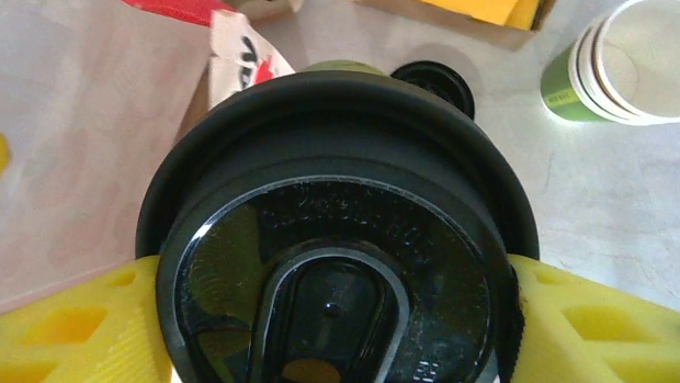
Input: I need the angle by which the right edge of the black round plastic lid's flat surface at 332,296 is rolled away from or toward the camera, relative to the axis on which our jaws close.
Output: toward the camera by 1 degree
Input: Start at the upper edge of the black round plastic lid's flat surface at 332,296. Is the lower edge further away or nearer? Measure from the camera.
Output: further away
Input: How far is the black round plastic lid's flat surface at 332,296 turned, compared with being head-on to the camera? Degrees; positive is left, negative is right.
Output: 0
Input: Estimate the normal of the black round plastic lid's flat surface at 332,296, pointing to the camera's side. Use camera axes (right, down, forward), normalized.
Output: x=0.01, y=0.38, z=-0.93
